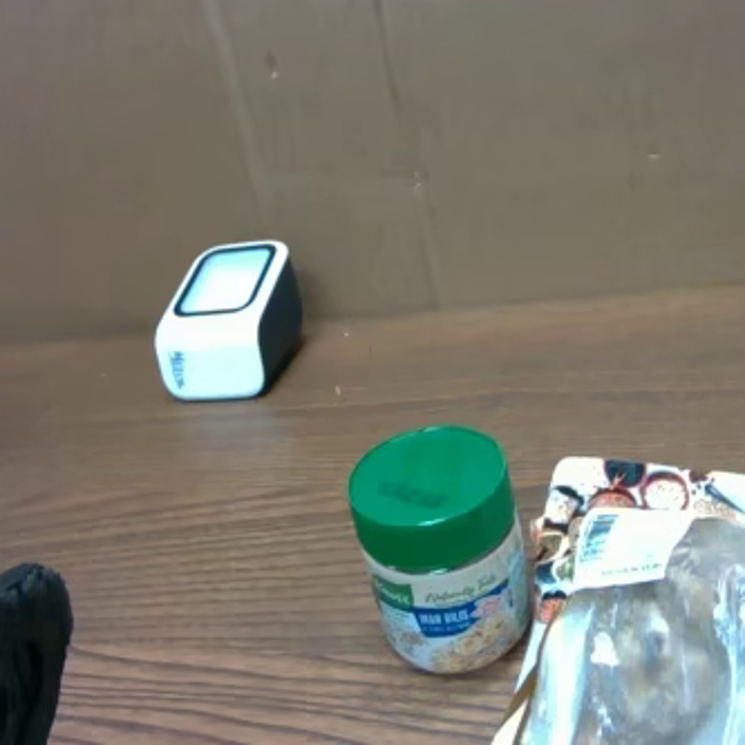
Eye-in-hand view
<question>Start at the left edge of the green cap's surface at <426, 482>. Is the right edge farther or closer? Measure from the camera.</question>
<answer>Closer</answer>
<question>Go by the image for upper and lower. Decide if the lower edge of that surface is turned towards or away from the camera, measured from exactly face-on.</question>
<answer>Towards</answer>
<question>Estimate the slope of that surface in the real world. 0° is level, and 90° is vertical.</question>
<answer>4 degrees</answer>
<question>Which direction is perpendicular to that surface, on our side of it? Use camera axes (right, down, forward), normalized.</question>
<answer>(-0.24, -0.83, -0.50)</answer>
